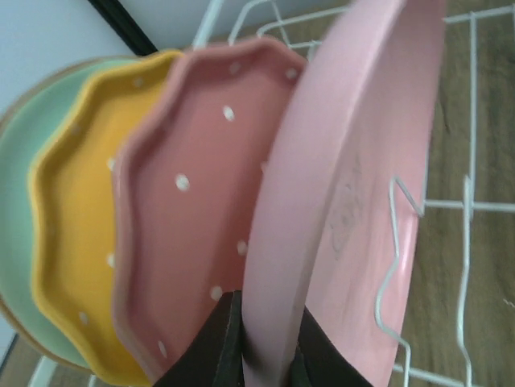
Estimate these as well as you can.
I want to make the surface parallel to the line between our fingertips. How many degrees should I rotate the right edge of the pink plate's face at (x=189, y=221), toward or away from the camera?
turn it 46 degrees toward the camera
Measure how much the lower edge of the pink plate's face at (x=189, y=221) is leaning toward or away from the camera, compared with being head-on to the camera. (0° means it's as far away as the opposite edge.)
3 degrees toward
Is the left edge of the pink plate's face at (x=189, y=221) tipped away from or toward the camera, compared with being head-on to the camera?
toward
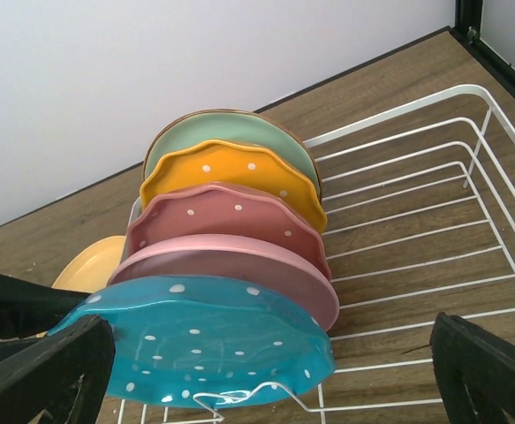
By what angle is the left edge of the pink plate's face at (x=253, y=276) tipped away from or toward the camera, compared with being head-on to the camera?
1 degree away
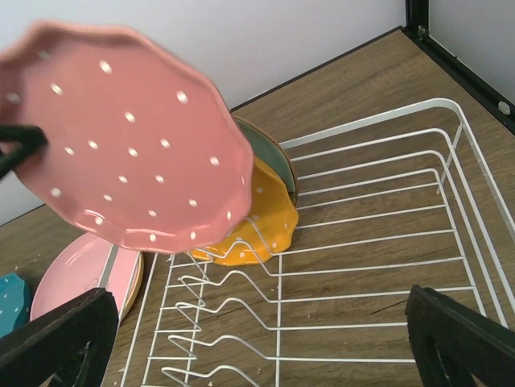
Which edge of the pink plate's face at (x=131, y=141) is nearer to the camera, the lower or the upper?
upper
